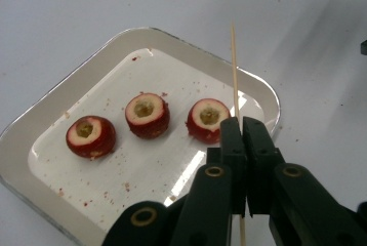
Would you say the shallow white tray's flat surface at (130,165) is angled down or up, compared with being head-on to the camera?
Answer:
Up.
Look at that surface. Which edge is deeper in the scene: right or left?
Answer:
The left edge.
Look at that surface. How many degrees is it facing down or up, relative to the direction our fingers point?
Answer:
Up by 45°.
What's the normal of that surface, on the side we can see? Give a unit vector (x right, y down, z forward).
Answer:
[-0.11, -0.45, -0.88]
